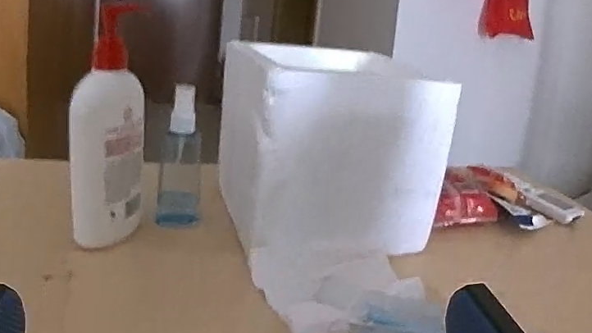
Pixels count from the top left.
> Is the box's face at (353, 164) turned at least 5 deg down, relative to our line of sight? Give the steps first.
Normal (right, down, forward): [0.28, 0.35, -0.89]
Result: yes
